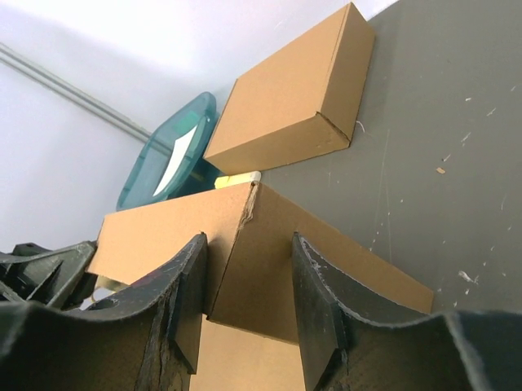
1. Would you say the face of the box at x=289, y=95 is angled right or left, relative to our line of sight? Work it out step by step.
Normal (right, down, forward): x=-0.73, y=-0.44, z=-0.53
Result: Left
